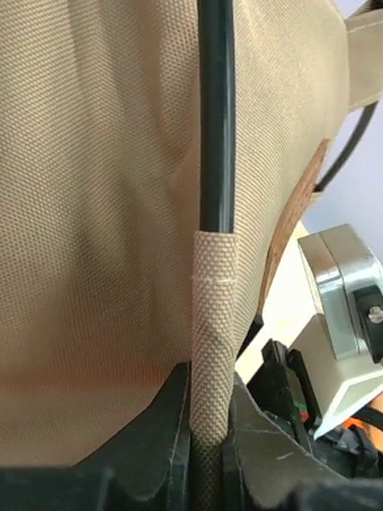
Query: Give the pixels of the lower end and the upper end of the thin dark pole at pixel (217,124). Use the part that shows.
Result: (217,232) and (216,0)
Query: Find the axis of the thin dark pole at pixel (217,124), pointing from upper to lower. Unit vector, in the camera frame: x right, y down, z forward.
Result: [0.01, 1.00, 0.00]
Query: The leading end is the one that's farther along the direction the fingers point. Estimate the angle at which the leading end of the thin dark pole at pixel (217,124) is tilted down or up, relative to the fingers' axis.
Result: Up by 47 degrees
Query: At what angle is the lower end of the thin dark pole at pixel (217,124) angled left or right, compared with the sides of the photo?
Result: 0 degrees
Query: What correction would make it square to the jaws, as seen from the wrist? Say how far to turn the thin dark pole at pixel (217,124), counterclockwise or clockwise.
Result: 0 degrees
